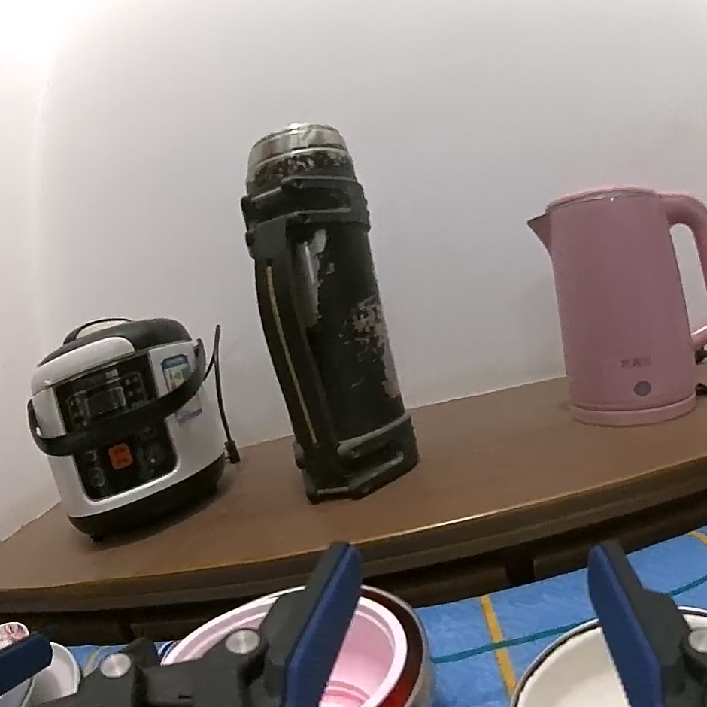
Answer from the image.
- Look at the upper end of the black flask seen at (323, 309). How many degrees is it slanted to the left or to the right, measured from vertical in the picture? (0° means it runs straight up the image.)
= 10° to the left.
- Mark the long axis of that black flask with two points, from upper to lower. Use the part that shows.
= (299, 123) and (363, 495)
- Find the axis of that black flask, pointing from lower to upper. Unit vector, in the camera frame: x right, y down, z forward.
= (-0.19, -0.98, -0.03)
